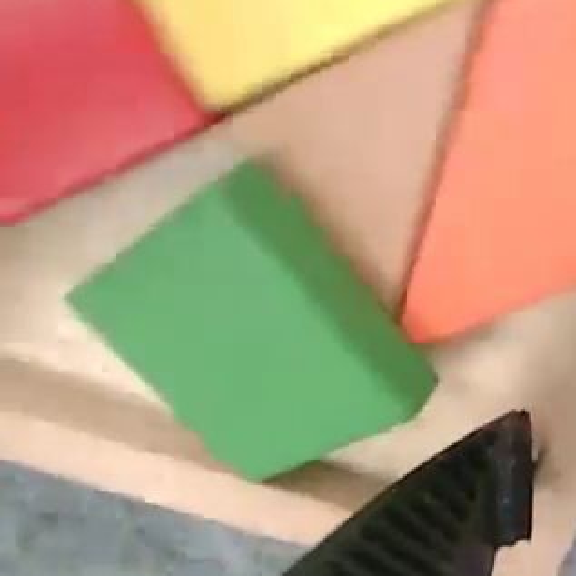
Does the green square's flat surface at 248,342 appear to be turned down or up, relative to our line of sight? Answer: down
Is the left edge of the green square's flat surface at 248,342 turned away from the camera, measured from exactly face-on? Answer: yes
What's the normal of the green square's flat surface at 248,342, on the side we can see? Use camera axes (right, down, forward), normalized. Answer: [-0.39, 0.45, -0.81]
